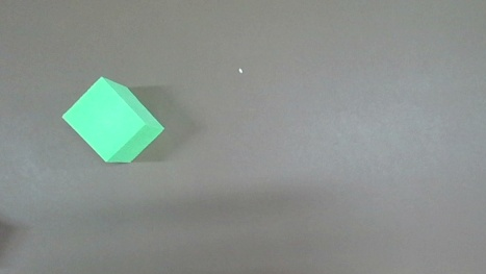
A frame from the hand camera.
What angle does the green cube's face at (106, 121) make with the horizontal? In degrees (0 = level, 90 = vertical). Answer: 1°
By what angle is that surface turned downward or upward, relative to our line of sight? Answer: up by 4°
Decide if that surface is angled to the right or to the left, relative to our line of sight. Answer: left
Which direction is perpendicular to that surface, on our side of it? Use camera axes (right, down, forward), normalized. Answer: x=-0.16, y=-0.05, z=-0.99
